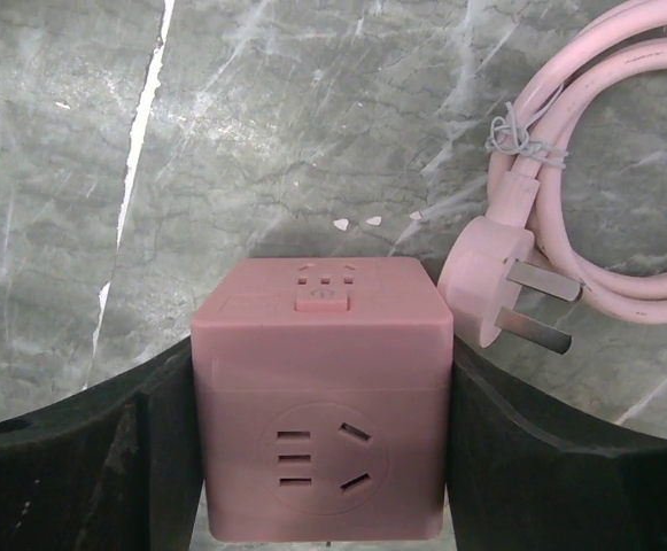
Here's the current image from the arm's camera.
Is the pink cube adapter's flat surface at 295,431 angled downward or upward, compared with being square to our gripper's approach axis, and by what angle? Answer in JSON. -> {"direction": "up", "degrees": 37}
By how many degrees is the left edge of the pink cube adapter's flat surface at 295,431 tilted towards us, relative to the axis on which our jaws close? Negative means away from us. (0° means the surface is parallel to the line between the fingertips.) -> 0
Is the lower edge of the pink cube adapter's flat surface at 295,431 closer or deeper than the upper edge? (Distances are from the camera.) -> deeper
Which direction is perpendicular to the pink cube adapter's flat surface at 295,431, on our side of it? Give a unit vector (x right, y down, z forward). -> [-0.02, 0.22, -0.97]
